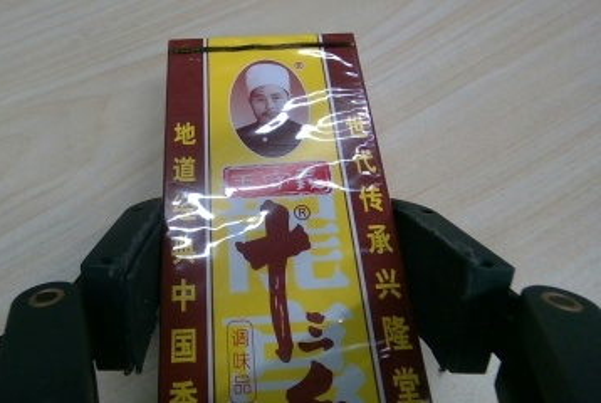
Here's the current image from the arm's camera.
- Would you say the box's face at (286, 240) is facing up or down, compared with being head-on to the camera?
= up
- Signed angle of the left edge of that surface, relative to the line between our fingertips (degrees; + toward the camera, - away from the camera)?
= 0
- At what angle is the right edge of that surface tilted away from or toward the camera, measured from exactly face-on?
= 7° away
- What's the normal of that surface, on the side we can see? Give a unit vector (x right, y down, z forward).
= x=0.15, y=-0.33, z=-0.93
